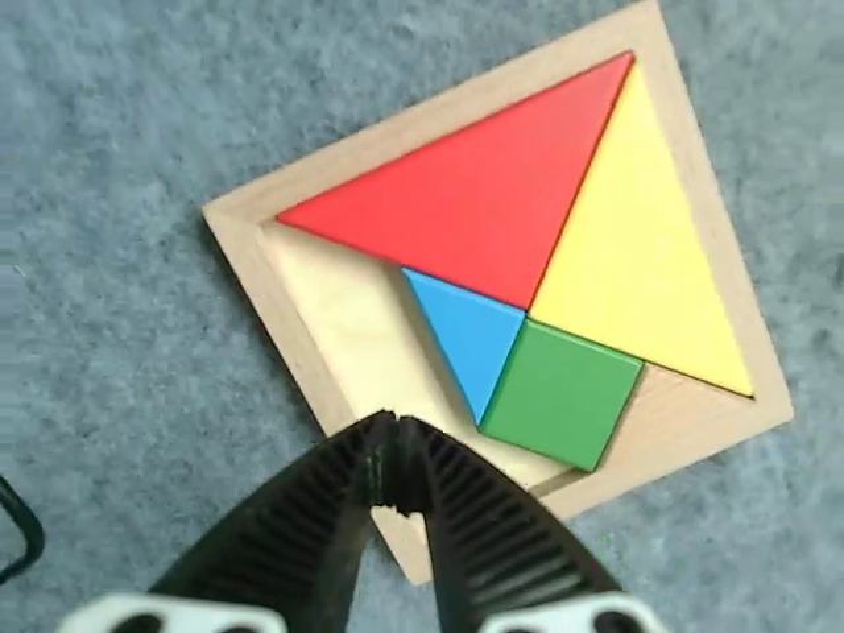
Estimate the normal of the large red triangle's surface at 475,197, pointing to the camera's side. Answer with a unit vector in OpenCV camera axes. (0.04, 0.21, -0.98)
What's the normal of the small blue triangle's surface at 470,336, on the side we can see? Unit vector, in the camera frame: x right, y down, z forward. (0.04, 0.22, -0.97)
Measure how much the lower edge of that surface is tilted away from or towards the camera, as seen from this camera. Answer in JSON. {"direction": "away", "degrees": 15}
